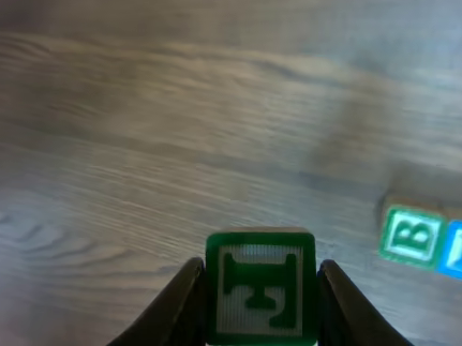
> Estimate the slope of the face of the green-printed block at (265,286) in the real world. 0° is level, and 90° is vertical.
24°
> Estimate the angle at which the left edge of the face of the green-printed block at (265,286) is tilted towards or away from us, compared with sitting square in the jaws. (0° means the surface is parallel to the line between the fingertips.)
2° away
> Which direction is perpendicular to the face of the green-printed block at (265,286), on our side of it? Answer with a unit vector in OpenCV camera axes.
(-0.12, -0.13, -0.98)
